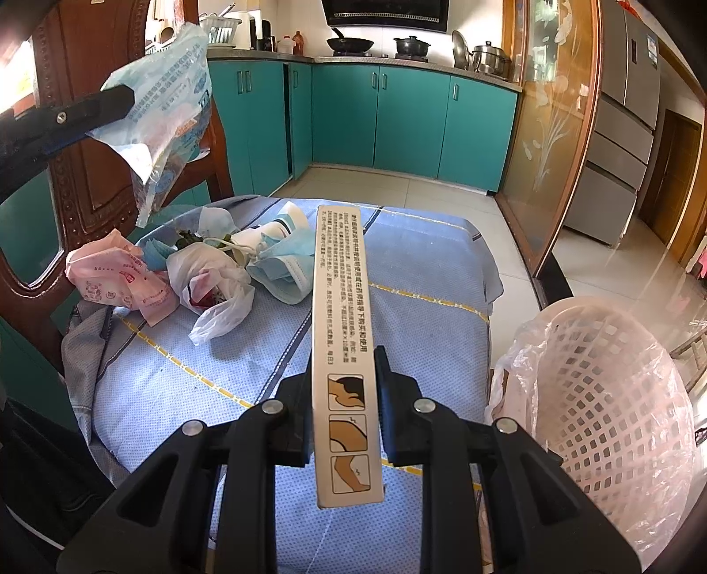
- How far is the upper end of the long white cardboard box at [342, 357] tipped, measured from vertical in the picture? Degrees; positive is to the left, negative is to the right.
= 2
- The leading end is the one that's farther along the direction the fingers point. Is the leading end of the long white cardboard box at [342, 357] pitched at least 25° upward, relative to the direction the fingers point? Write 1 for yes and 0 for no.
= 1
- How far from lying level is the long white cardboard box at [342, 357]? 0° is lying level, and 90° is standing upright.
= 17°.
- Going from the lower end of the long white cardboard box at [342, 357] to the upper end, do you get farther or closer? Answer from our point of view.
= Farther.
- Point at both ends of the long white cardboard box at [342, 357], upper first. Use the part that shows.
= [338, 204] and [349, 508]
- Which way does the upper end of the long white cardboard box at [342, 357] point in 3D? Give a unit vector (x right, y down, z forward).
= [-0.05, -0.86, 0.51]
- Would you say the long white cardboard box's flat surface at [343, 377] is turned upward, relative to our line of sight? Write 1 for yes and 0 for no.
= 1
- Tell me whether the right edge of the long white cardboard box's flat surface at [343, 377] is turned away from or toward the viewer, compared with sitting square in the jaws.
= Away.
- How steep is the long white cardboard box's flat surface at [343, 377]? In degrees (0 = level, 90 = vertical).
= 19°.
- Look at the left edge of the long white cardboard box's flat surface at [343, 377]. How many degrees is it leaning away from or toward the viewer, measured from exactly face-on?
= Toward by 9°.
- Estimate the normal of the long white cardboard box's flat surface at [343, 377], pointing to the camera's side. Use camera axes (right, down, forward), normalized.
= [0.19, -0.51, -0.84]
